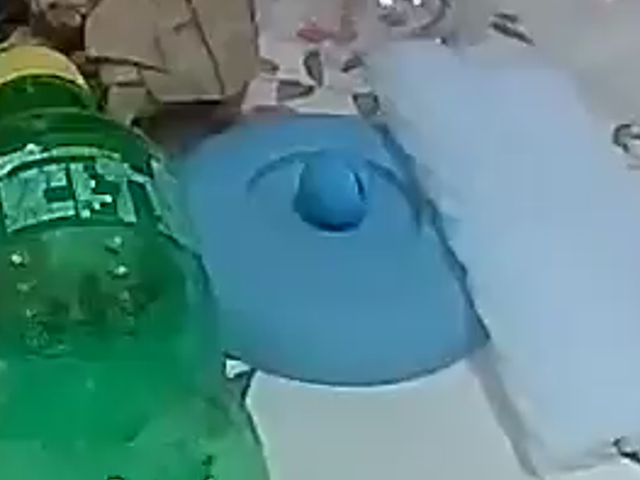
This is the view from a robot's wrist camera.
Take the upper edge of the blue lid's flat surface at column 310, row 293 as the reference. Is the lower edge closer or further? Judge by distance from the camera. closer
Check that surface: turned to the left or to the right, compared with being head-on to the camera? right
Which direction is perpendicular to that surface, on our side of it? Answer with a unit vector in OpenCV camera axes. x=0.18, y=-0.72, z=-0.68
